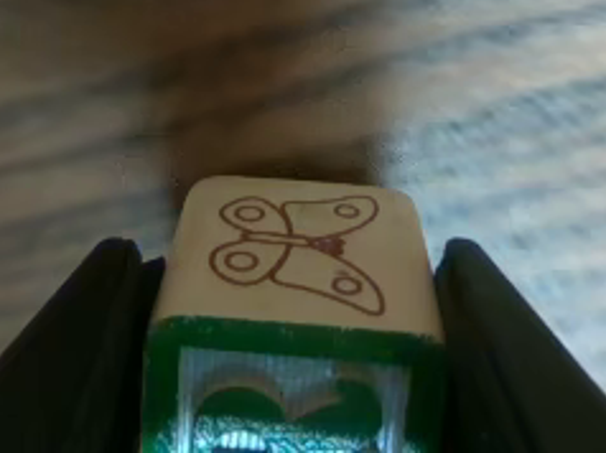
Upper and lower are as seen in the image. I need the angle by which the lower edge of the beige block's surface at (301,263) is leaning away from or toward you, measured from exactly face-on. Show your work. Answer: Normal (right, down, forward): x=0.07, y=-0.90, z=-0.42
Result: toward by 62°
